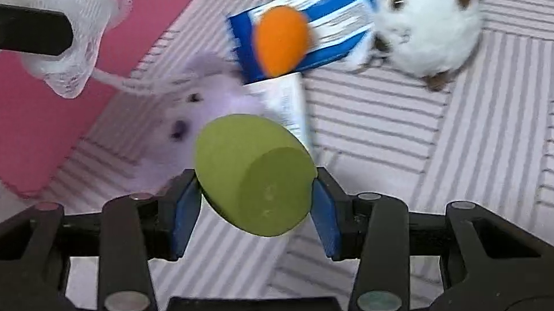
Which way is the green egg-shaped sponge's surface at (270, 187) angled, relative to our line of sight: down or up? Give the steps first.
Normal (right, down, forward): x=0.37, y=0.22, z=-0.90
Result: Down.

